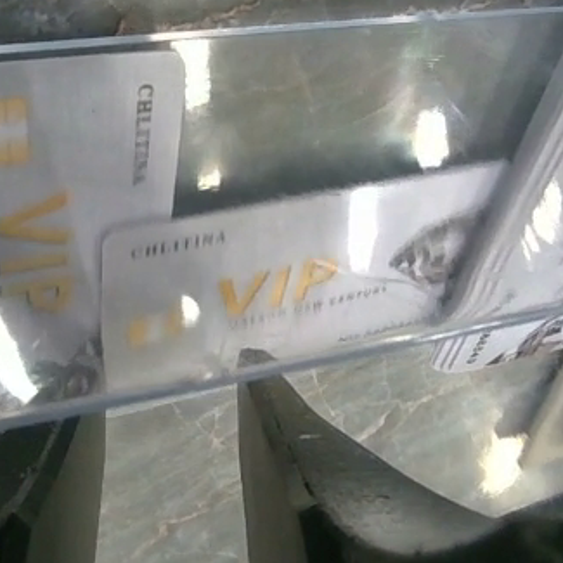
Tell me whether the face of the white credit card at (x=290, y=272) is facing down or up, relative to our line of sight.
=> Down.
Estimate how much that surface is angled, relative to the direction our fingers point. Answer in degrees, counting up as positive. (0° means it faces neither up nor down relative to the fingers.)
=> 4
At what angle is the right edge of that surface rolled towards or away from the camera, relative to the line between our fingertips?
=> Away by 17 degrees.
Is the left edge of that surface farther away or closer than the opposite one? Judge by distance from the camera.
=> Closer.
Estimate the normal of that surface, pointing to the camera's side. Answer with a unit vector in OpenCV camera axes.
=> [0.39, 0.69, -0.61]
